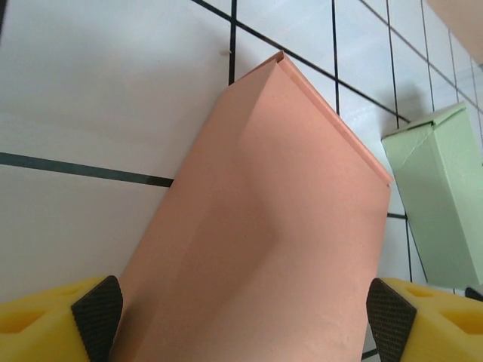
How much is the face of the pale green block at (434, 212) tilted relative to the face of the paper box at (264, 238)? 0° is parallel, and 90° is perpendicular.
88°.
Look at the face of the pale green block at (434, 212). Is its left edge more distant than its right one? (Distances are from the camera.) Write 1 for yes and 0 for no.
1
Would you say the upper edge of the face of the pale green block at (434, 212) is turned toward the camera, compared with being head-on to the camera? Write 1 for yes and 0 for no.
1
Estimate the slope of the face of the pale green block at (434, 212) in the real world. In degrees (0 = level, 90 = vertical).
89°.
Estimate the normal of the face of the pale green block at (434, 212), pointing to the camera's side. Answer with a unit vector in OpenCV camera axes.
[-0.70, 0.38, -0.60]
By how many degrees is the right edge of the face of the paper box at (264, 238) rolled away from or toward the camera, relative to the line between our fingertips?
Away by 39°.
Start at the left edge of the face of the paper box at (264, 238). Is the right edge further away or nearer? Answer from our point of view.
Further away.
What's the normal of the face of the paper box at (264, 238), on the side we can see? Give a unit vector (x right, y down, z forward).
[0.62, -0.16, -0.77]
